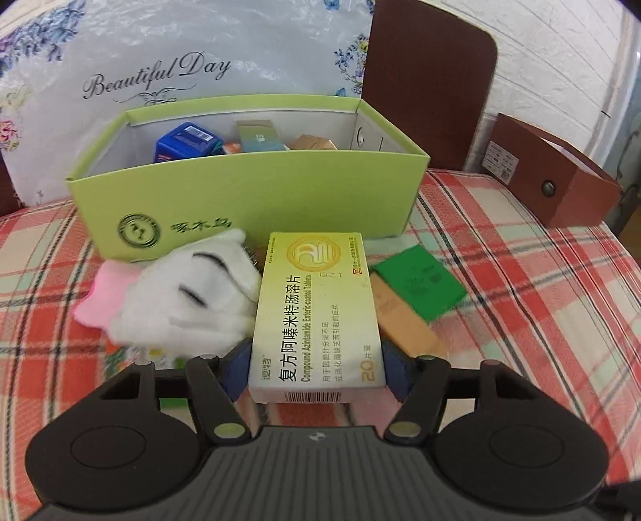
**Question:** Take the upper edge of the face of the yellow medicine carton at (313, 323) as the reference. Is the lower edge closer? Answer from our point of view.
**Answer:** Yes.

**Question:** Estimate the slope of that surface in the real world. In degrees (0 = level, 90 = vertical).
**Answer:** 8°.

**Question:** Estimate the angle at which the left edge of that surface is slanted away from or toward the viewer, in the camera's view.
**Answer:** 2° away from the viewer.

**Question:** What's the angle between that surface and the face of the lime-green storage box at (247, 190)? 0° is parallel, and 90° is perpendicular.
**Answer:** 86°.

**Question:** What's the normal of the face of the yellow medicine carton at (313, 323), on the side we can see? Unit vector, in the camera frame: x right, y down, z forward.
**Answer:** [-0.01, -0.70, -0.71]

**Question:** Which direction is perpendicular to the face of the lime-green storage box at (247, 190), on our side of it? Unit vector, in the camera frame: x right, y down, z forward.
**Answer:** [0.24, 0.74, -0.63]

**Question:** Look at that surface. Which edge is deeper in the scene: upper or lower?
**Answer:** The lower edge.

